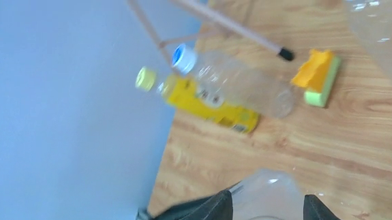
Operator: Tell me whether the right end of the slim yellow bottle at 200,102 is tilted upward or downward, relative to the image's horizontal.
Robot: Down.
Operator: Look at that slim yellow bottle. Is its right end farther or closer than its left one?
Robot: Farther.
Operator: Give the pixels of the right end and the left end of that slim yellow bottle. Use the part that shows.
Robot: 256,126 and 137,75
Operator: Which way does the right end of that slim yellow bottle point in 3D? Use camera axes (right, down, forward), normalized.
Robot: [0.87, 0.35, 0.34]
